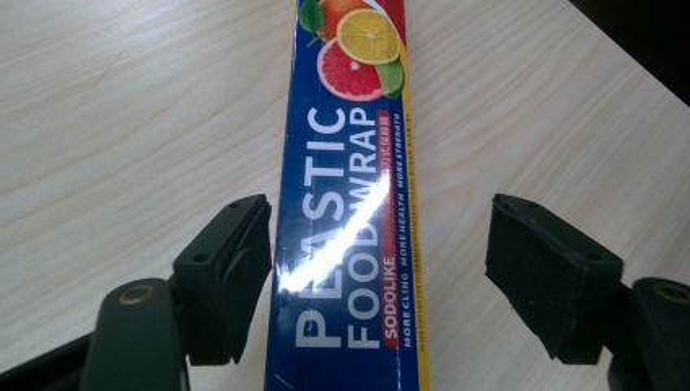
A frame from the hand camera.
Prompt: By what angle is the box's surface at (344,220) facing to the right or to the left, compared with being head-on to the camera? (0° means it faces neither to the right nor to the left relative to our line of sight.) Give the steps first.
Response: Normal (right, down, forward): x=0.11, y=-0.36, z=-0.93
Result: 7 degrees to the right.

